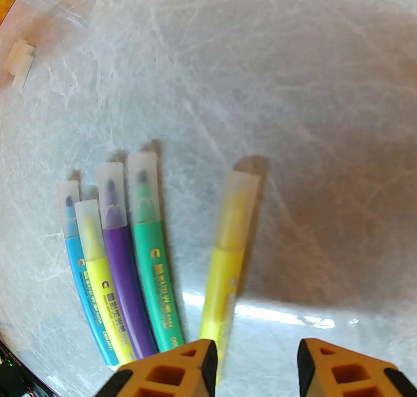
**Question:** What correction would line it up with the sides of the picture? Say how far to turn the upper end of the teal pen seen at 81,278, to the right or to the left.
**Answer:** Turn it 15 degrees right

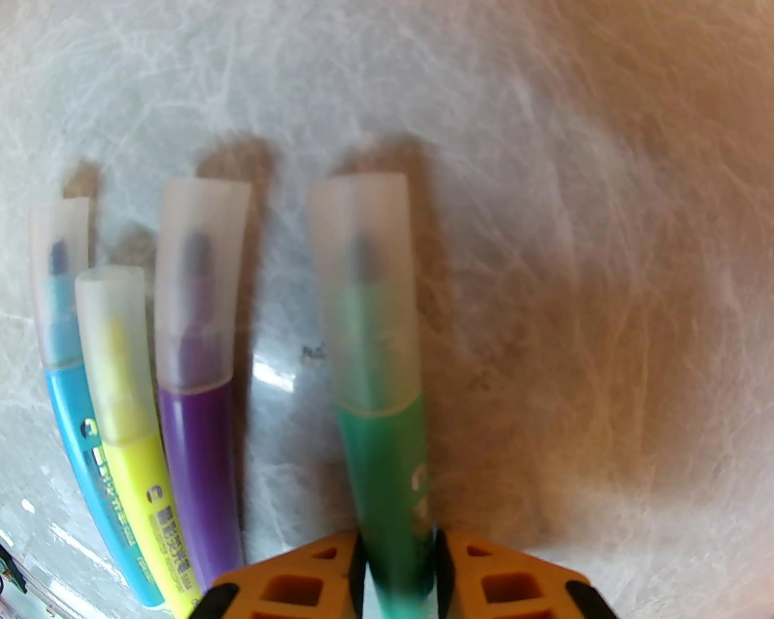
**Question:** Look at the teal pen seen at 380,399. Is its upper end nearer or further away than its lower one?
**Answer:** Nearer

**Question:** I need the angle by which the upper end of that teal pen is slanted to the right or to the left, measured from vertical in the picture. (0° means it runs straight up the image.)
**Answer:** 7 degrees left

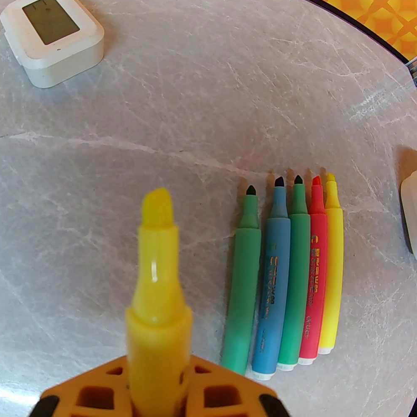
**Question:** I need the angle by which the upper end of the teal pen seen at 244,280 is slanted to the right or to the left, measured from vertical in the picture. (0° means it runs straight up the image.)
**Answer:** 6 degrees right

